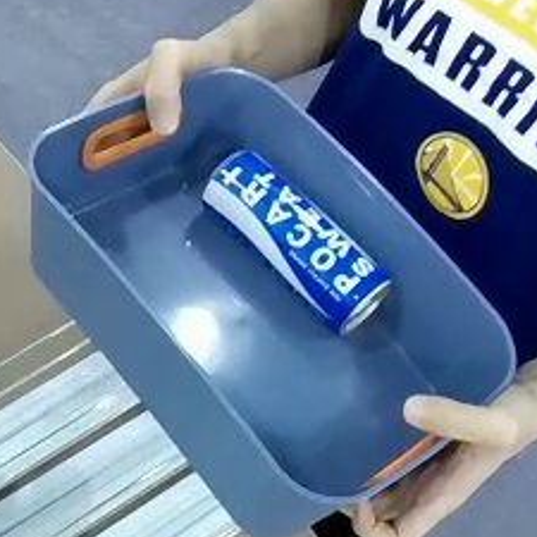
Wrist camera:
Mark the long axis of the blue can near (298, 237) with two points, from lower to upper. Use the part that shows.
(369, 314) and (224, 162)
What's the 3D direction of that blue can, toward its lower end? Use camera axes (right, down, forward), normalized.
x=0.66, y=0.71, z=-0.26
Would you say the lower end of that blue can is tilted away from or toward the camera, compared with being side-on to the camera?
toward
